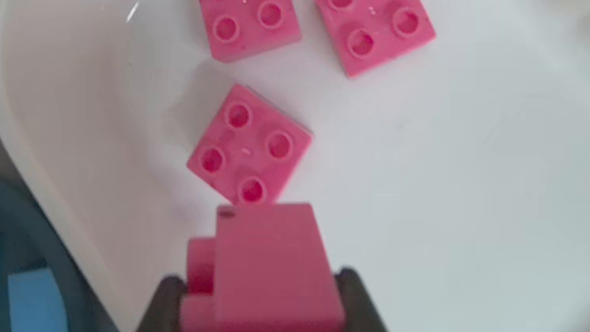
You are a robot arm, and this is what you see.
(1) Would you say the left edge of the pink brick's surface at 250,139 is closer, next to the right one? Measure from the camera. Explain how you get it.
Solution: Normal (right, down, forward): (-0.08, 0.12, -0.99)
Result: No
